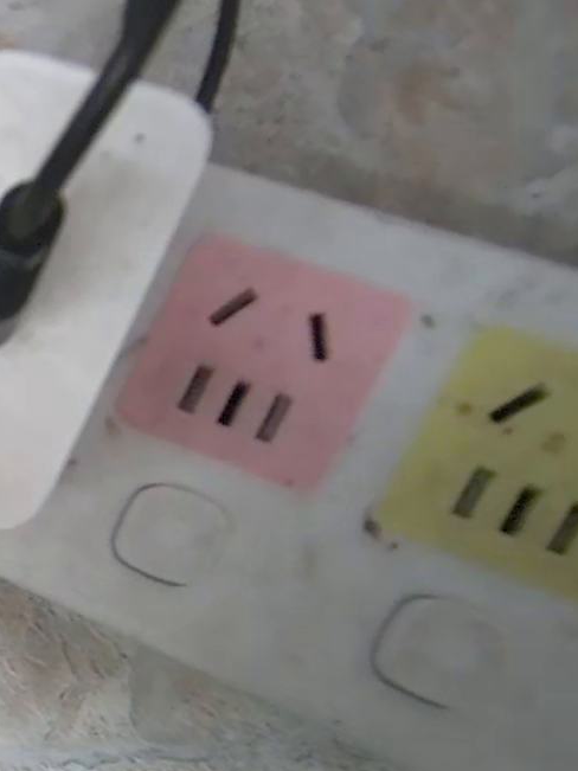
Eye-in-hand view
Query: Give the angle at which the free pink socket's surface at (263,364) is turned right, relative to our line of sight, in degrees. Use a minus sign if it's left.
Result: 18
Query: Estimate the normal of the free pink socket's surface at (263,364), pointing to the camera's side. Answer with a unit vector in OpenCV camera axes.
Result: [0.33, -0.11, -0.94]
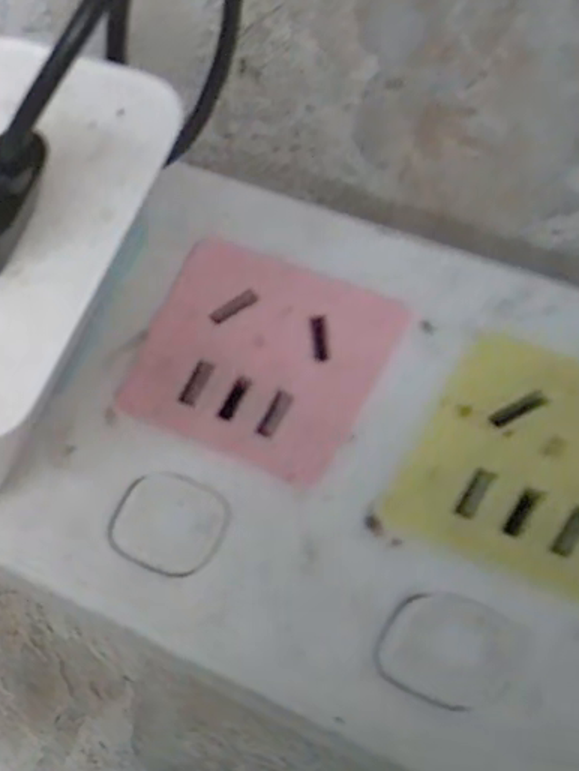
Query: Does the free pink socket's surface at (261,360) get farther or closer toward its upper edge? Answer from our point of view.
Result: Farther
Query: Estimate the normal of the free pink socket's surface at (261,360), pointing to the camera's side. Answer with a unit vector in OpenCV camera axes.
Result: [0.25, -0.24, -0.94]
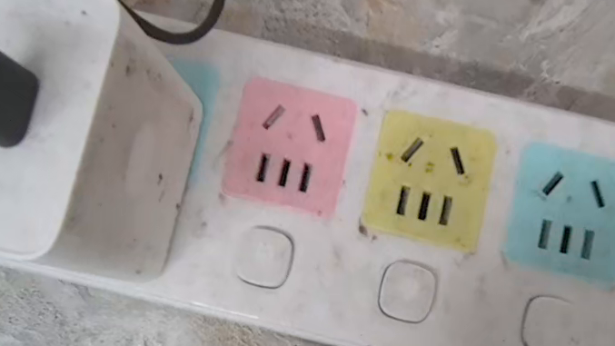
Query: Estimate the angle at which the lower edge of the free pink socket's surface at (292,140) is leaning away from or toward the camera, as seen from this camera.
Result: 14 degrees toward
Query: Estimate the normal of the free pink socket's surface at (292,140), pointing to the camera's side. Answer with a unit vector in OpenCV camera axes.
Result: [-0.15, -0.19, -0.97]
